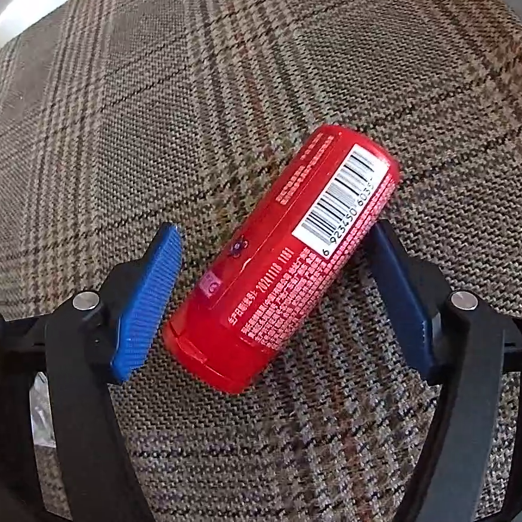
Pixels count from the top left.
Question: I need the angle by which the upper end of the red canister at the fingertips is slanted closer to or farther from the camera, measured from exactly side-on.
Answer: farther by 3°

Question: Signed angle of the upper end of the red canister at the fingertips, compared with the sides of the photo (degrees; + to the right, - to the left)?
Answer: 36

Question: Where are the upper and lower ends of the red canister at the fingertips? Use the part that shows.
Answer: column 368, row 137 and column 192, row 375

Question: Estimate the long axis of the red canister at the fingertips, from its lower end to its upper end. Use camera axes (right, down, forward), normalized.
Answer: (0.59, -0.81, 0.00)

